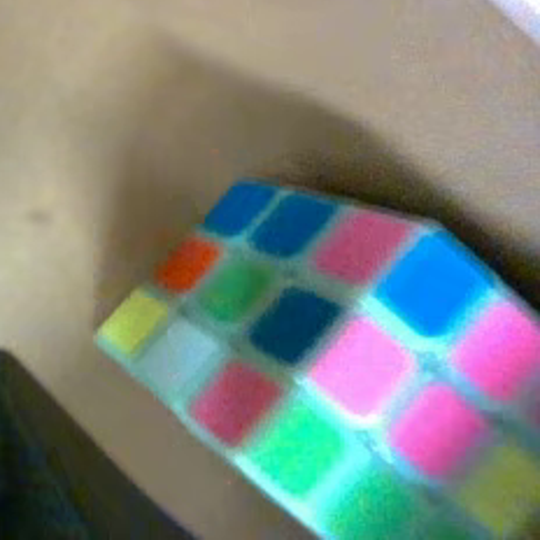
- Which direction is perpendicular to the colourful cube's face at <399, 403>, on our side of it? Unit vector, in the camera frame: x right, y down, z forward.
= x=0.57, y=0.19, z=-0.80
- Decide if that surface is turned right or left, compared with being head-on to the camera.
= right
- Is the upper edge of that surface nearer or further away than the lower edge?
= nearer
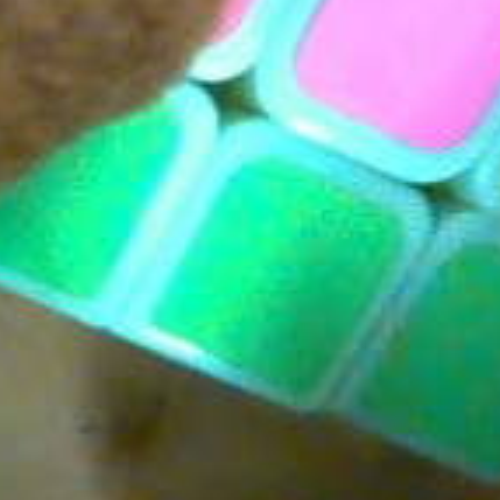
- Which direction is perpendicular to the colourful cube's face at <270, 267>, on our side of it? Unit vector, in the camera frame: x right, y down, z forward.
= x=0.32, y=0.28, z=-0.90
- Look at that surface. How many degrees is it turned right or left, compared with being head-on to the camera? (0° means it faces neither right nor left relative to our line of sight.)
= 20 degrees right
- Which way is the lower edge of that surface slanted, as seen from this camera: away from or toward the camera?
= away
